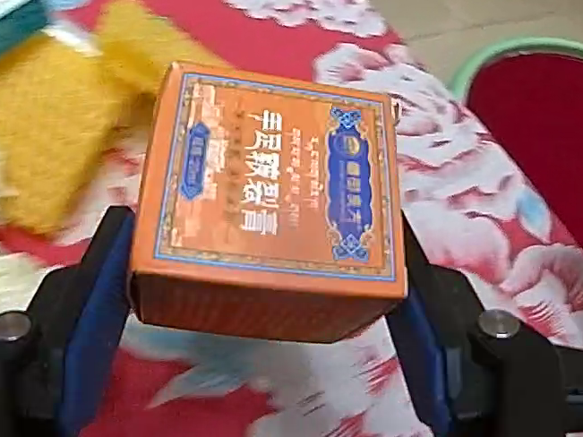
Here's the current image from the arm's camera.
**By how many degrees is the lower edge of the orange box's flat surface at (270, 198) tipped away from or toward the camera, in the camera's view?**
22° toward.

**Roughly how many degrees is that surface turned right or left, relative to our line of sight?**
5° right.

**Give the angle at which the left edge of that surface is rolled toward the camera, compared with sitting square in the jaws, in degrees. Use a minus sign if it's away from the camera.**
3

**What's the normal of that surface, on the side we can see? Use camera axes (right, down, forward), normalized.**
x=0.11, y=-0.34, z=-0.93

